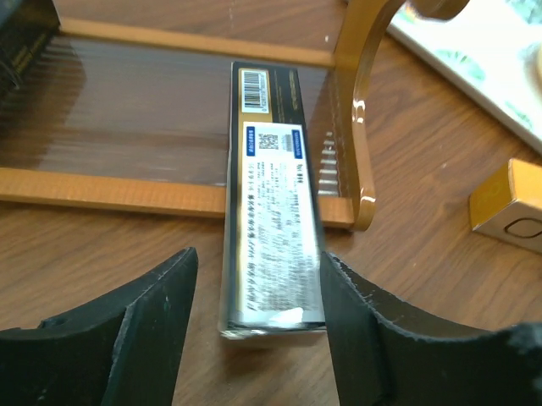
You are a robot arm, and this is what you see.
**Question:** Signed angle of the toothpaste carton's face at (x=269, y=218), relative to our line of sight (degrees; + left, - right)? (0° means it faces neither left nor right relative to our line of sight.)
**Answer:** -6

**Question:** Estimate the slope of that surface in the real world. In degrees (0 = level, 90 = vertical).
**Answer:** 3 degrees

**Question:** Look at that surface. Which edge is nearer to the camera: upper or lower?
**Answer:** lower

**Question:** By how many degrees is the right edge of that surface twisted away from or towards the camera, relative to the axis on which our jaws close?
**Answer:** 5 degrees away

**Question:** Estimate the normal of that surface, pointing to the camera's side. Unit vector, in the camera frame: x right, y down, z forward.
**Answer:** (0.10, -0.55, -0.83)

